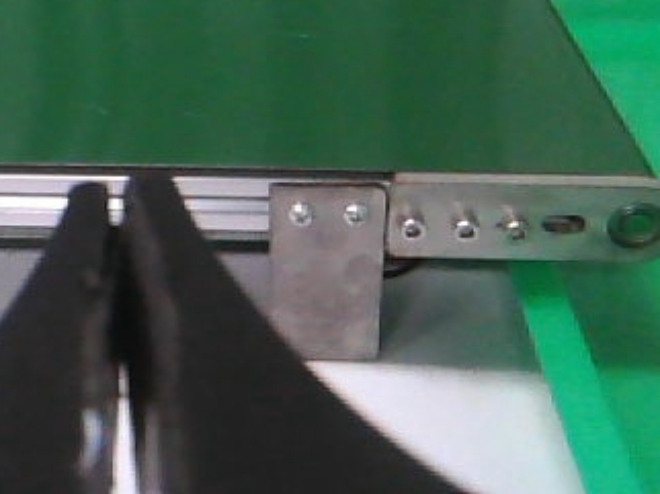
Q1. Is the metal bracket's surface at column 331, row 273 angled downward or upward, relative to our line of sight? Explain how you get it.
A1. Normal (right, down, forward): [0.03, 0.67, -0.75]
Result: down

